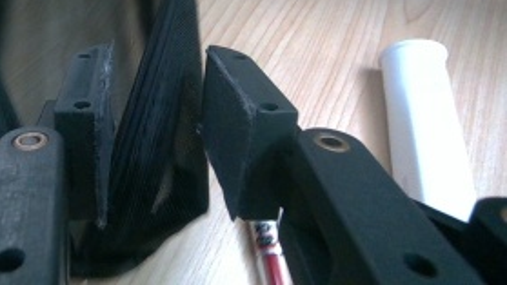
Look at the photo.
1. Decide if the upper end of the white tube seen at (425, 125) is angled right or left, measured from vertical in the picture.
left
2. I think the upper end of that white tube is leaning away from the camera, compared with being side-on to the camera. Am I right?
yes
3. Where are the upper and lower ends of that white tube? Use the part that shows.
(412, 39) and (440, 218)
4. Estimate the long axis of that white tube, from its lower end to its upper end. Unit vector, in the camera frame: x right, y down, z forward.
(0.10, -0.92, 0.38)
